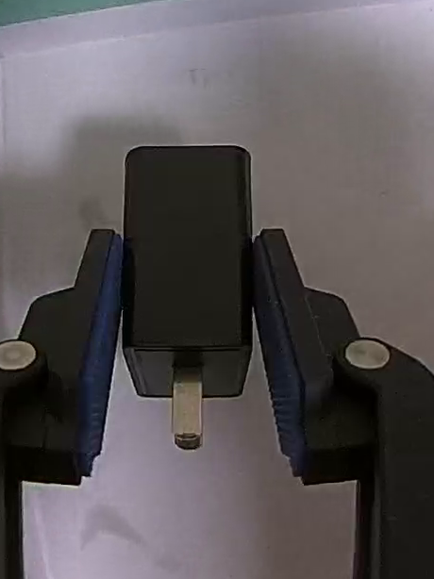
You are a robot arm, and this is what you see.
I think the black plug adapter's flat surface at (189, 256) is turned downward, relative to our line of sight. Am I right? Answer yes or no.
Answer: no
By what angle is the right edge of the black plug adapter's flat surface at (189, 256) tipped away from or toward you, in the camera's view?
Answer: toward by 3°
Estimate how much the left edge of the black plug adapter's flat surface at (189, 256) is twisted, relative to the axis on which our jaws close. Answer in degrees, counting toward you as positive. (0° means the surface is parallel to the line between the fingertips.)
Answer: -4
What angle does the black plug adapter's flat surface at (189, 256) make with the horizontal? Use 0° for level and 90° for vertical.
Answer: 14°
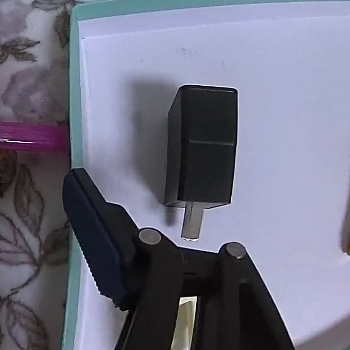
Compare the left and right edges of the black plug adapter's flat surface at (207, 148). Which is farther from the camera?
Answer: right
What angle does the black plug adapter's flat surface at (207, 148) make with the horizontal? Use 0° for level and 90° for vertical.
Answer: 7°
